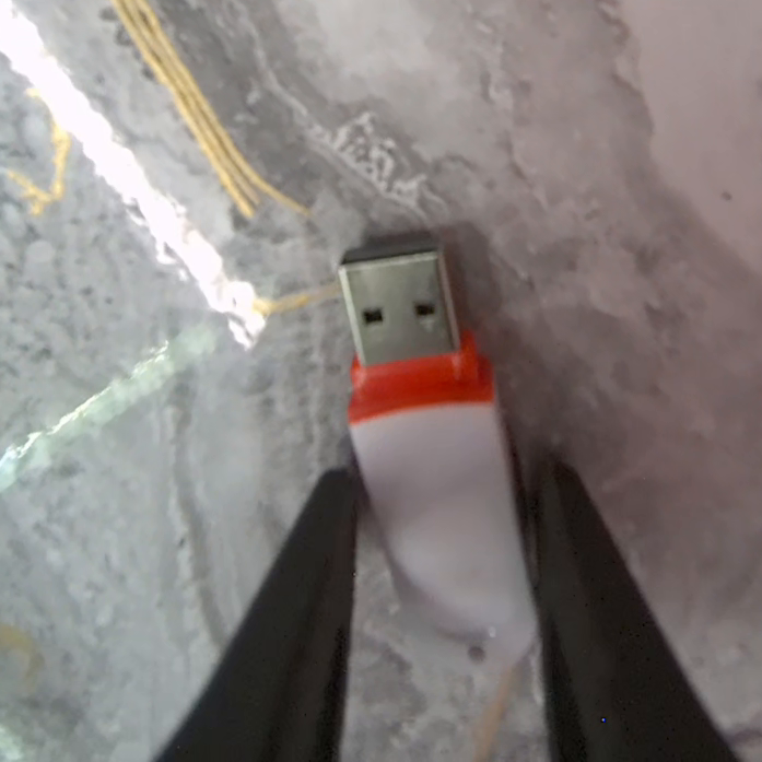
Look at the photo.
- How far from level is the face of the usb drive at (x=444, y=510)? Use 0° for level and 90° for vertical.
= 4°
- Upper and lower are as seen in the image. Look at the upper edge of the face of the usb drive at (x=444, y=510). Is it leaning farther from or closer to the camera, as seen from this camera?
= Closer
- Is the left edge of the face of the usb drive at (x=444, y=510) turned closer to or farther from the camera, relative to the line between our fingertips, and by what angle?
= Farther by 1°
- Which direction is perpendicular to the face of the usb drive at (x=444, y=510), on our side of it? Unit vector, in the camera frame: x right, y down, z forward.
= [-0.09, 0.64, -0.76]
